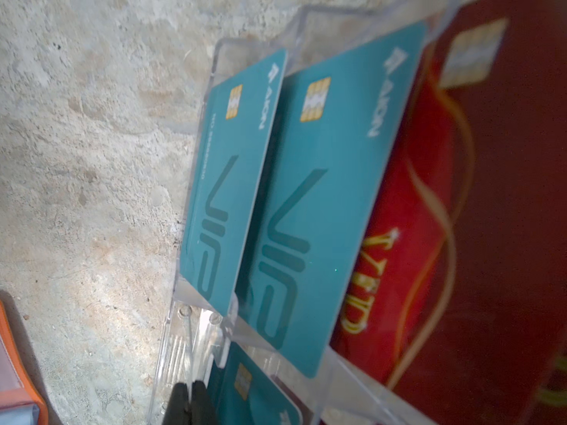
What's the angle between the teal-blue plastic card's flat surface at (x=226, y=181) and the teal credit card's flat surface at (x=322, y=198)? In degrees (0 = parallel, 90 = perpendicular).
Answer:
0 deg.
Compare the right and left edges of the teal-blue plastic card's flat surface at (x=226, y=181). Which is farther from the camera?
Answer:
Left.
